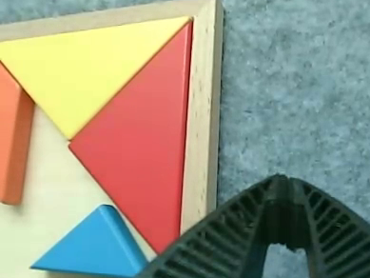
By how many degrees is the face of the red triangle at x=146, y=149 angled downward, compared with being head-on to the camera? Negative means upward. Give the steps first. Normal (right, down, forward): (-0.44, -0.23, -0.87)
Result: -14
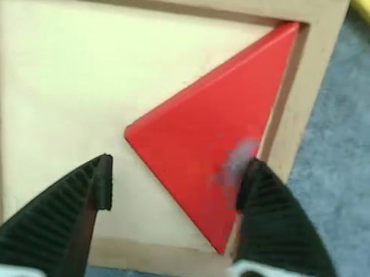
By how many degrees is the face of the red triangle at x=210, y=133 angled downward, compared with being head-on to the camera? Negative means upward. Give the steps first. Normal (right, down, forward): (0.12, 0.46, -0.88)
Result: 27
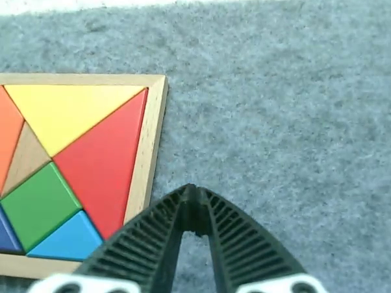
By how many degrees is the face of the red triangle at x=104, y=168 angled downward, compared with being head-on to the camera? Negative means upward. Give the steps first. Normal (right, down, forward): (-0.15, -0.34, -0.93)
Result: -18
